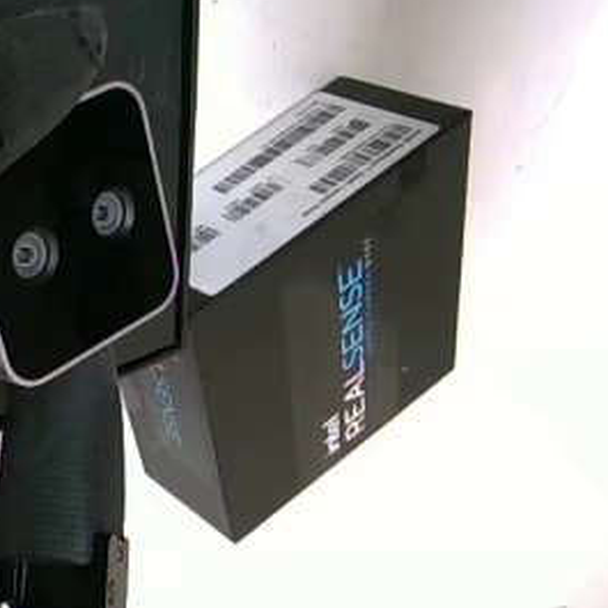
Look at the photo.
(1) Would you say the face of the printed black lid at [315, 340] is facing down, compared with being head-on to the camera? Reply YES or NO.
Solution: YES
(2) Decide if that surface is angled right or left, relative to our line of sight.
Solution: Right.
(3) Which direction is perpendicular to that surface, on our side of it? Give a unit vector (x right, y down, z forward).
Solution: x=0.74, y=0.40, z=-0.54
